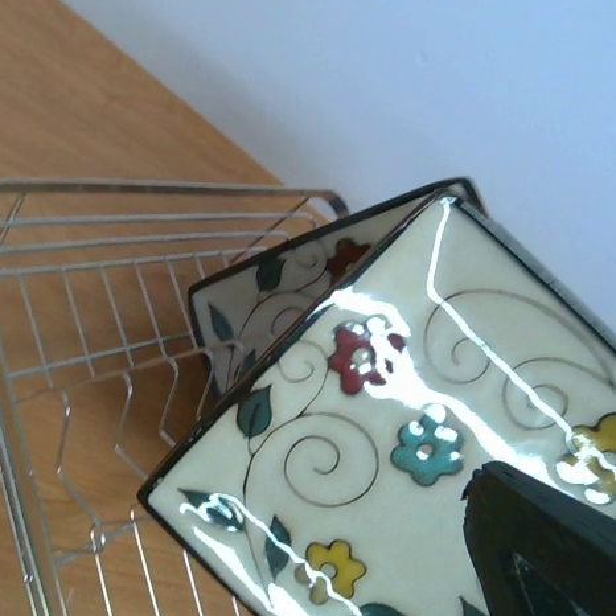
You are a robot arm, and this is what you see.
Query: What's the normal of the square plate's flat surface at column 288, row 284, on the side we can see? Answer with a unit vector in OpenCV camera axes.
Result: x=-0.27, y=0.18, z=-0.94
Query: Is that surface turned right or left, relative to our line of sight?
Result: Left
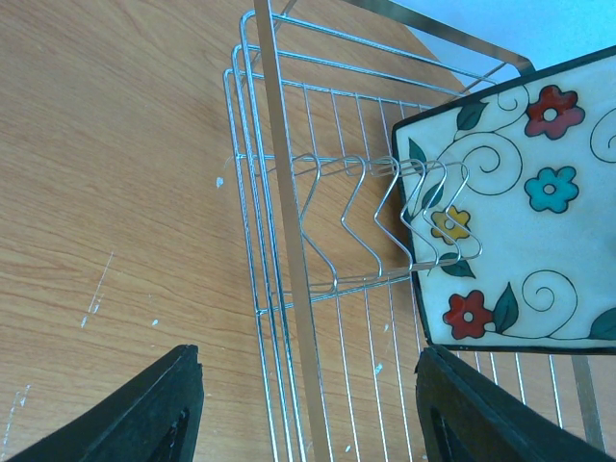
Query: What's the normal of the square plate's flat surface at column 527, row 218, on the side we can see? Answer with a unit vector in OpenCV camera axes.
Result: x=-0.60, y=0.04, z=-0.80
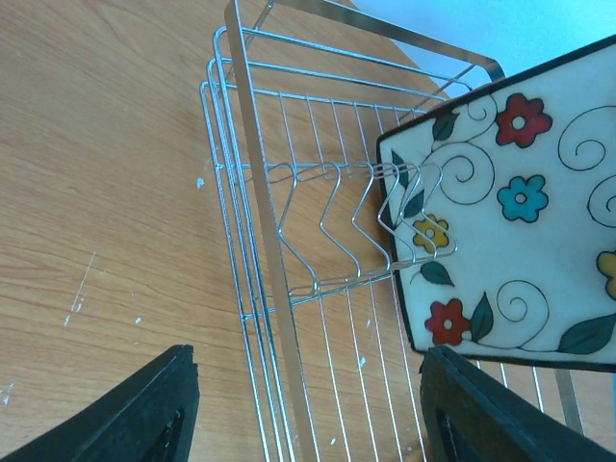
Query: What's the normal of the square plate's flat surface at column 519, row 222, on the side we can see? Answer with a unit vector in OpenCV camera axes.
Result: x=-0.75, y=0.08, z=-0.66
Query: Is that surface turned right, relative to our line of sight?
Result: No
